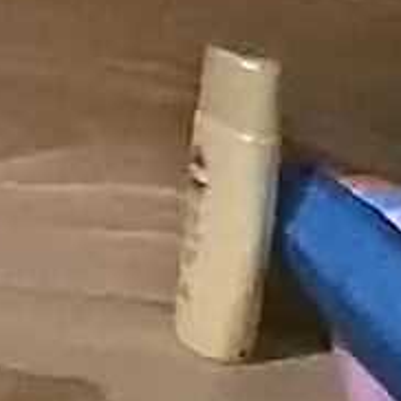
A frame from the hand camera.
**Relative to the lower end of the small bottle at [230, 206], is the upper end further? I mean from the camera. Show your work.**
Ends: upper [243, 50]; lower [211, 362]
Axis, lower to upper (right, down, forward): x=0.14, y=-0.96, z=-0.24
Result: Nope.

